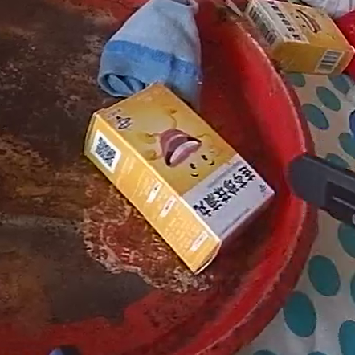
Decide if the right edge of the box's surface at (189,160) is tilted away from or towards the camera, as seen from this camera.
away
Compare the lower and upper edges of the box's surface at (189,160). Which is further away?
the upper edge
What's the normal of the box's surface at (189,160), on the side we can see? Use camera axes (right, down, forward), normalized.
(0.35, -0.59, -0.73)
